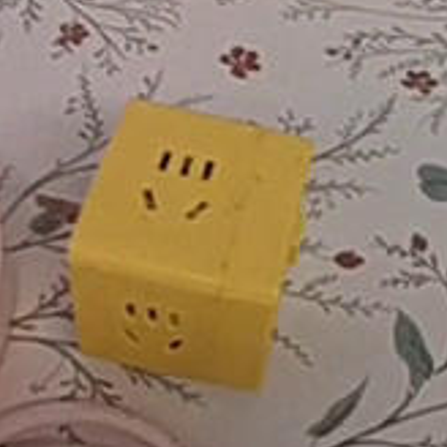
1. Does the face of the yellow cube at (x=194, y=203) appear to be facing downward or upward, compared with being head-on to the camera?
Upward.
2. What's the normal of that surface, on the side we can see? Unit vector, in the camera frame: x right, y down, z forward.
x=0.06, y=-0.58, z=-0.81
